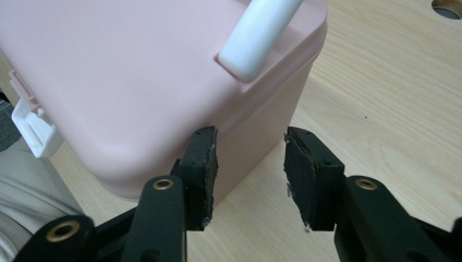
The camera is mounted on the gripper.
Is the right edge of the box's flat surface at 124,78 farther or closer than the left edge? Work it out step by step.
Normal (right, down, forward): (-0.08, -0.39, -0.92)
Result: Closer
